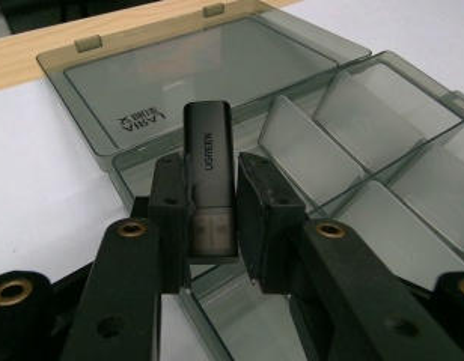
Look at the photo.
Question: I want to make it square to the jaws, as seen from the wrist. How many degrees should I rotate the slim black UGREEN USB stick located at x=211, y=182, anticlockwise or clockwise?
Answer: 0 degrees.

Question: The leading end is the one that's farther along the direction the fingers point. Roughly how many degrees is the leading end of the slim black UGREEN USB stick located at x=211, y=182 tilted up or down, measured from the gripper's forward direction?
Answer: Up by 54 degrees.

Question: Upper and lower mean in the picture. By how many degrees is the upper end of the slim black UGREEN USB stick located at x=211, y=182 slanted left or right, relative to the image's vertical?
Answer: Left by 1 degree.

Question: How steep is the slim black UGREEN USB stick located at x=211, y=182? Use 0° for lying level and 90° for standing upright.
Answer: 16 degrees.

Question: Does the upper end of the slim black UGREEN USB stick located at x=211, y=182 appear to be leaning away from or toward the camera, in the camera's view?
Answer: Away.

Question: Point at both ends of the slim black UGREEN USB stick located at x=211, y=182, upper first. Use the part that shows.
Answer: x=209, y=102 and x=213, y=263

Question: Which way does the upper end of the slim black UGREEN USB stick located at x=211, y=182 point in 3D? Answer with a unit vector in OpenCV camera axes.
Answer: x=-0.04, y=-0.95, z=0.31

